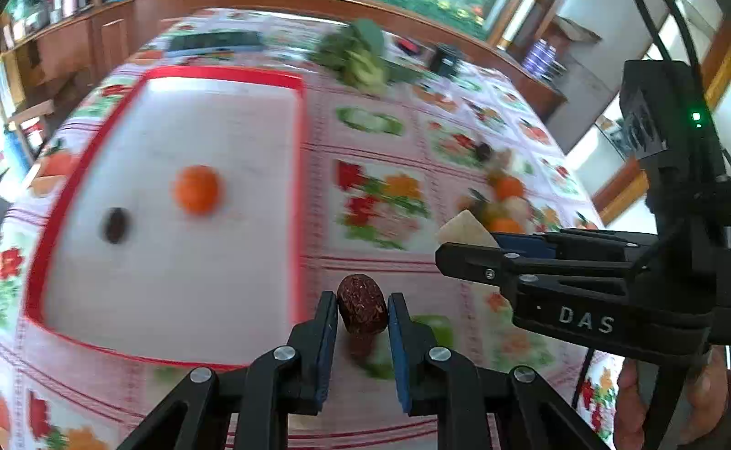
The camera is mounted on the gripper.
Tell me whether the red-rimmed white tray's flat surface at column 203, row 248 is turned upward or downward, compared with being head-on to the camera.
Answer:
up
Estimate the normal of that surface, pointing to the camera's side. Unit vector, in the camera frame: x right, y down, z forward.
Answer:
[0.31, -0.55, -0.77]
